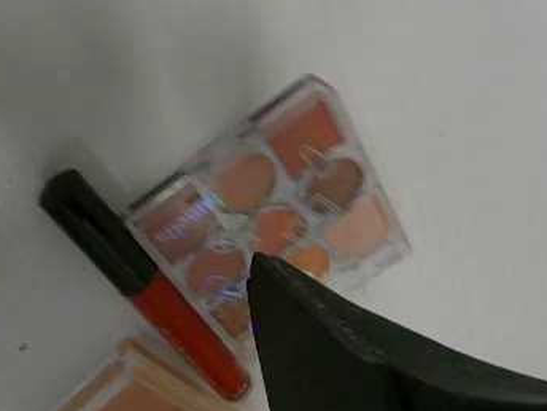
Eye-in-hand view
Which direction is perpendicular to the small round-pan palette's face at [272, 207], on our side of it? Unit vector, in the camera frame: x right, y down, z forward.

[0.47, 0.46, -0.76]

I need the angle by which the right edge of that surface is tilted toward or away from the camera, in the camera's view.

32° away

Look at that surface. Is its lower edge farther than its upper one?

yep

